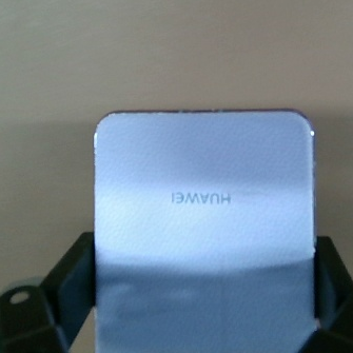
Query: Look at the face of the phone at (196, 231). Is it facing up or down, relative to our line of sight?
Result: Down.
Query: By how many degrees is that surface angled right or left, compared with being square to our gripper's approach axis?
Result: 1° left.
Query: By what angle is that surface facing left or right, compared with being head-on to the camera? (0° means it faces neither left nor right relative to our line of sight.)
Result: 7° left.
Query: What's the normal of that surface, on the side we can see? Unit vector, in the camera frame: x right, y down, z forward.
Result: [-0.16, 0.12, -0.98]
